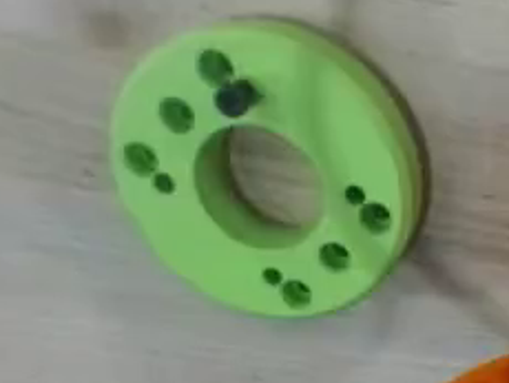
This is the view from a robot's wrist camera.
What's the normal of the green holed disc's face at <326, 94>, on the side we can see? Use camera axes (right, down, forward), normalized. (-0.38, 0.35, -0.86)
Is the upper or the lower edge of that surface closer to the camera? upper
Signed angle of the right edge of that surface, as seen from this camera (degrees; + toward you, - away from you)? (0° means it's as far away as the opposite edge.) 19
